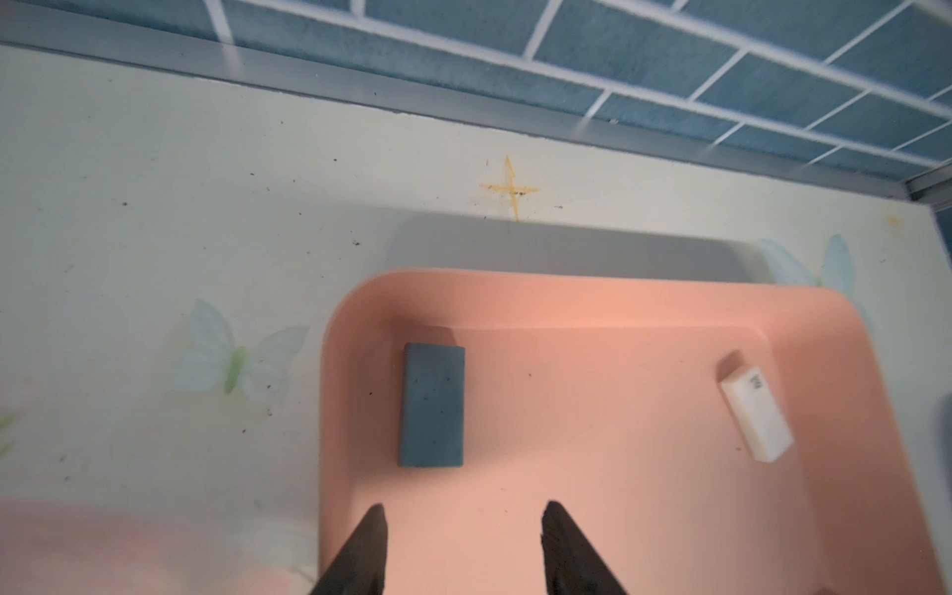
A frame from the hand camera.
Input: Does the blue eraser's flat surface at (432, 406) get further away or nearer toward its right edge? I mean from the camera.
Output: further away
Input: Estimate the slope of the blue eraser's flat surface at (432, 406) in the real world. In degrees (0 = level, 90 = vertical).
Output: 1°
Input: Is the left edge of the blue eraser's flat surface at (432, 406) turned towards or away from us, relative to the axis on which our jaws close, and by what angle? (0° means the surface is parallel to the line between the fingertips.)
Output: 17° towards
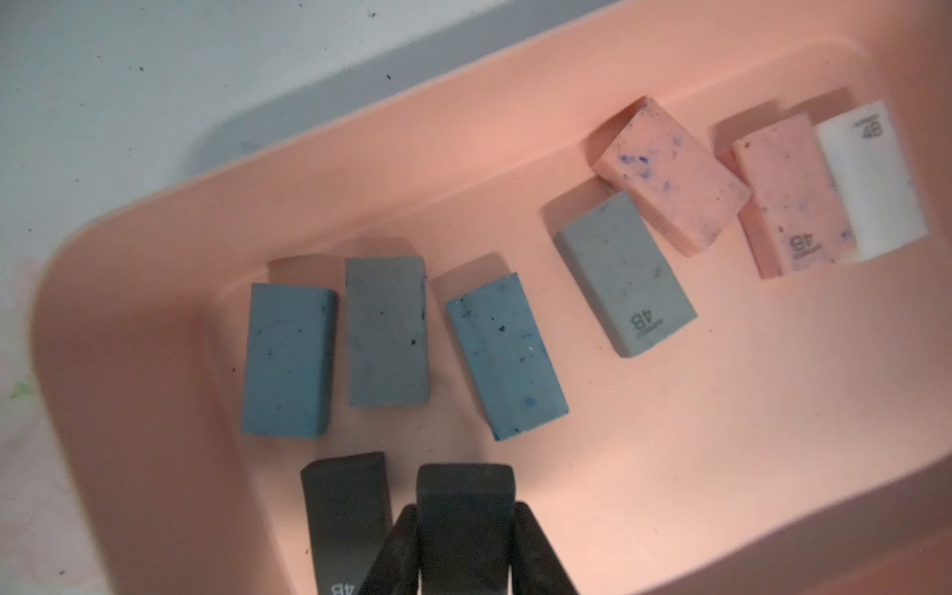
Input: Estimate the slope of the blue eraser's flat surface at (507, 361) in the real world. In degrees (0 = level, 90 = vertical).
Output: 6°
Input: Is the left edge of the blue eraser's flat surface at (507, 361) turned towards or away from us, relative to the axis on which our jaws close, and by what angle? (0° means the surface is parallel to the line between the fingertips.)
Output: 4° away
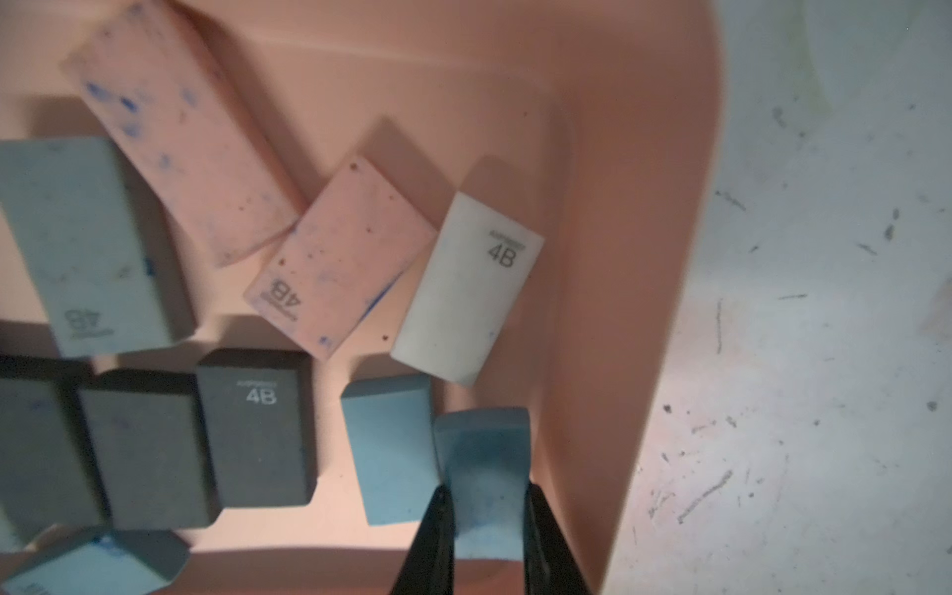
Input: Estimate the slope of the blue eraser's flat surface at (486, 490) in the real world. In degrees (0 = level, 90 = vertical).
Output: 5°
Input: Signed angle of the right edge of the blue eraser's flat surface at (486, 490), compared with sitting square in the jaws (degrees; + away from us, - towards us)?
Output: 1
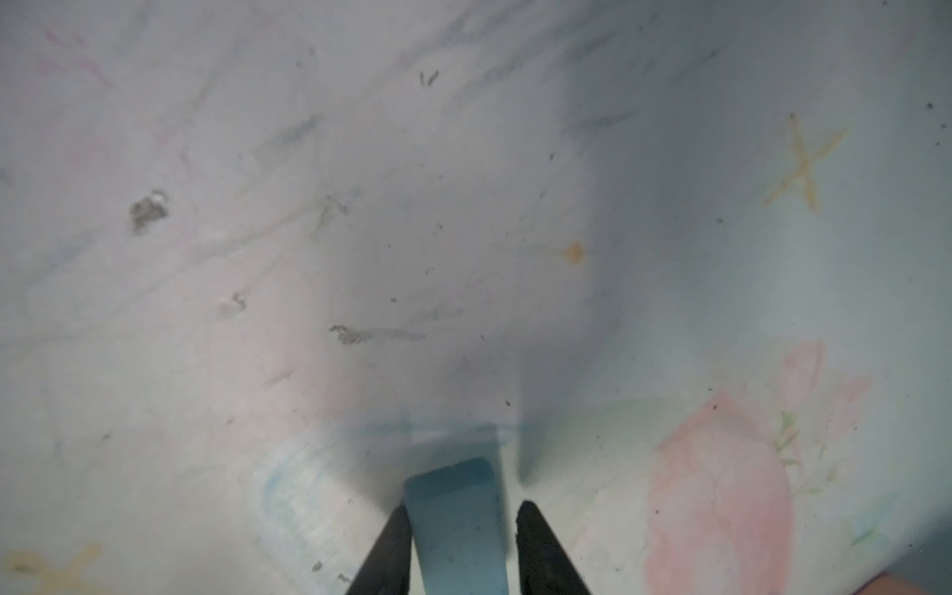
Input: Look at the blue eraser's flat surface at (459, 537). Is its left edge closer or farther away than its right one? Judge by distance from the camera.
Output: closer
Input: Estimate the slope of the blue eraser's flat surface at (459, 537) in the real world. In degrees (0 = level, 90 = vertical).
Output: 12°
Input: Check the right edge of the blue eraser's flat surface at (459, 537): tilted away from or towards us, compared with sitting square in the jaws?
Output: away
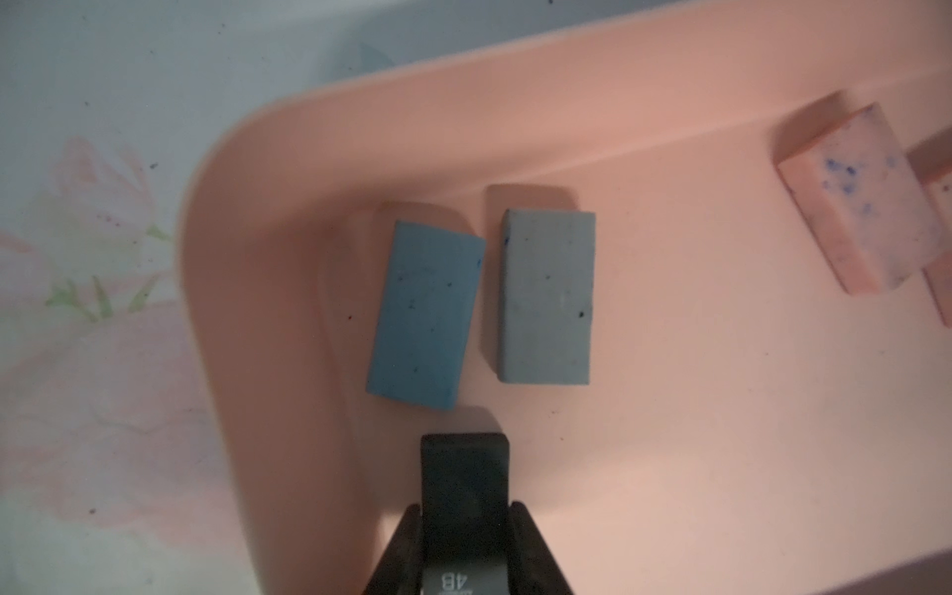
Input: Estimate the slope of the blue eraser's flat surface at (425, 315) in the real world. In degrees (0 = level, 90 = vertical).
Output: 2°
